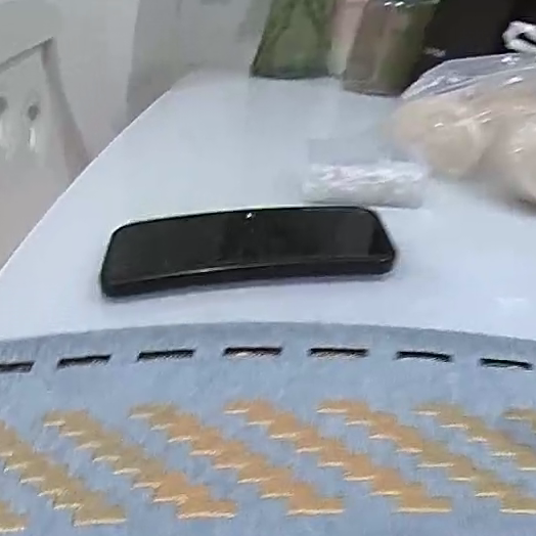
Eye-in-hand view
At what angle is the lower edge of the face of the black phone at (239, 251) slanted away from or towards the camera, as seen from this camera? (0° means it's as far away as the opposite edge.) 61° towards
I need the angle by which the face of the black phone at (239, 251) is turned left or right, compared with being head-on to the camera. 0°
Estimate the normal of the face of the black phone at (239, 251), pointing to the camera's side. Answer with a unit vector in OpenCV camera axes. (0.03, -0.86, -0.52)
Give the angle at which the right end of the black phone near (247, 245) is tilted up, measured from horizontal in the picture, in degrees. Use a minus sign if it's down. 5
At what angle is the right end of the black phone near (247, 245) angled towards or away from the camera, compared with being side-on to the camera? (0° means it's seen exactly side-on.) 6° away
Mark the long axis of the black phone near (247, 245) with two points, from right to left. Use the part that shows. (396, 239) and (100, 267)
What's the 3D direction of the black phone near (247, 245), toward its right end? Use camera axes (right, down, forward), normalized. (0.99, -0.04, 0.12)
